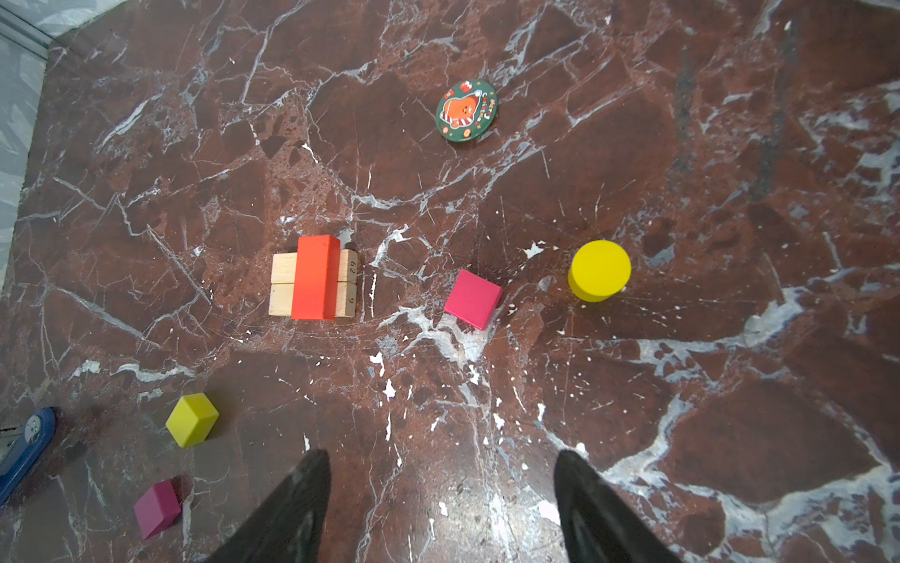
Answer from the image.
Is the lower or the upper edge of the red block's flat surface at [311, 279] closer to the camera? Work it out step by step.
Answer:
Normal (right, down, forward): x=-0.27, y=-0.16, z=-0.95
Result: Lower.
